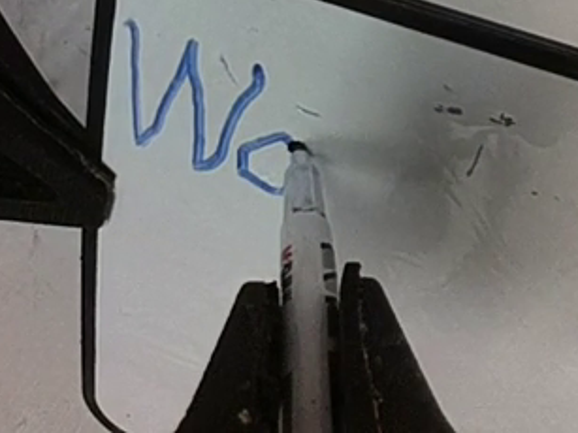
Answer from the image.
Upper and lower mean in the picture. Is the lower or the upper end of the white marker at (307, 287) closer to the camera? lower
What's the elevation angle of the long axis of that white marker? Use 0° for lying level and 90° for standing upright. 45 degrees
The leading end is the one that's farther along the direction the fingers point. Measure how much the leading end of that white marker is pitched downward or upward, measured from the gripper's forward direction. down by 21 degrees
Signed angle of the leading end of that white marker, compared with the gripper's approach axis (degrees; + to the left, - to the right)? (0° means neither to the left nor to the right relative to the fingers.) 1
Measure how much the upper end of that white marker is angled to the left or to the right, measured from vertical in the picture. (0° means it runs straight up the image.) left by 1 degree
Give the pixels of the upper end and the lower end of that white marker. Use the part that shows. (304, 141) and (311, 432)
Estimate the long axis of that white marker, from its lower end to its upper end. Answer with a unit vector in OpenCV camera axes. (0.02, -0.44, 0.90)
